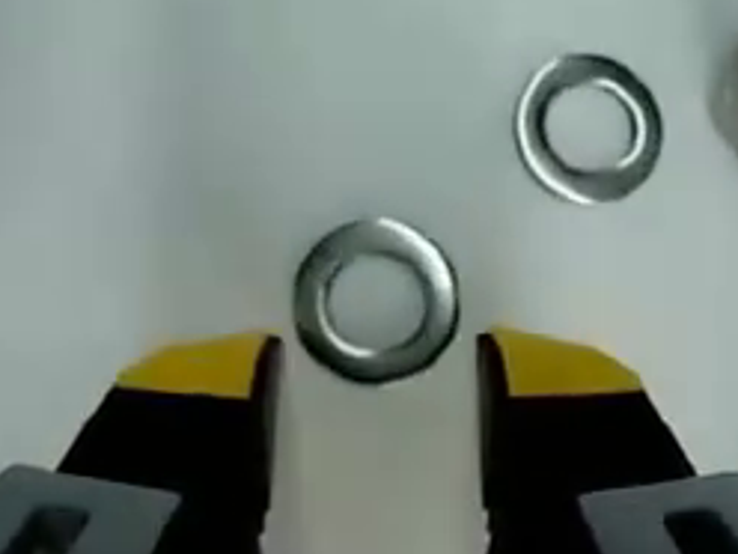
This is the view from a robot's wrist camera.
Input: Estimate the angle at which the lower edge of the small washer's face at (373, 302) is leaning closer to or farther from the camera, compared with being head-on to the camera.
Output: Closer to the camera by 2 degrees.
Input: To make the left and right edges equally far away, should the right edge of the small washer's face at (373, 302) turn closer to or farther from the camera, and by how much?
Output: Turn it farther from the camera by 5 degrees.
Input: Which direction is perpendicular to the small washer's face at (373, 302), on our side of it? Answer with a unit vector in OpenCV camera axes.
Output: [-0.09, -0.07, -0.99]
